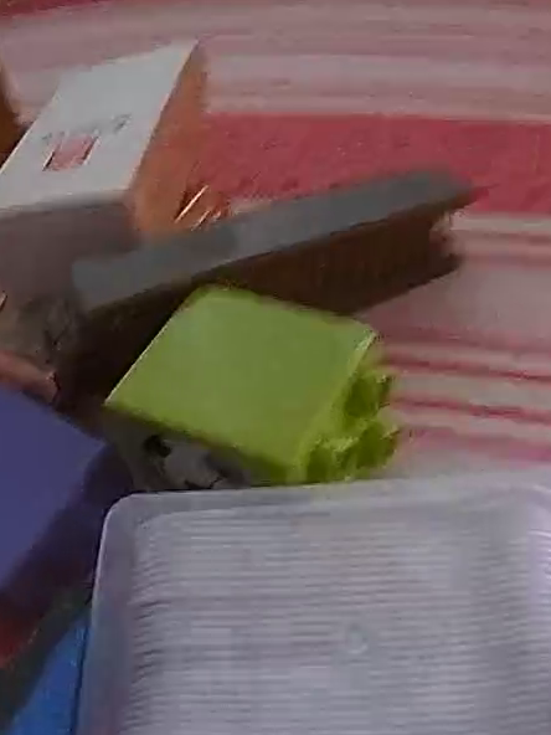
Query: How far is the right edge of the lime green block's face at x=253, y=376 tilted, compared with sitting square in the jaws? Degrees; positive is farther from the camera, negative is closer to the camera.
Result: -6
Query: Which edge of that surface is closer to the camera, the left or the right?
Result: right
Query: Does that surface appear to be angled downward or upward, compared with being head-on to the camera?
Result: up
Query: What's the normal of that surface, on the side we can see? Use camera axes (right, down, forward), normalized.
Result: [-0.18, -0.63, -0.76]
